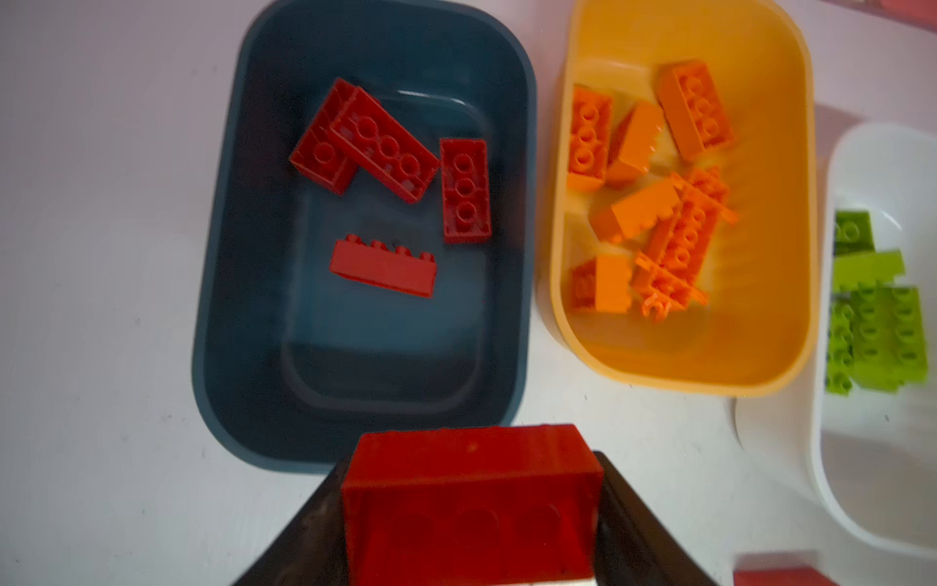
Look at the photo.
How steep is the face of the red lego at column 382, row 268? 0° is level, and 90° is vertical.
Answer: 1 degree
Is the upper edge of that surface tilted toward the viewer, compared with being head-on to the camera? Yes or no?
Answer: No
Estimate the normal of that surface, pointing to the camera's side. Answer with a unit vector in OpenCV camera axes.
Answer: (0.07, -0.10, -0.99)
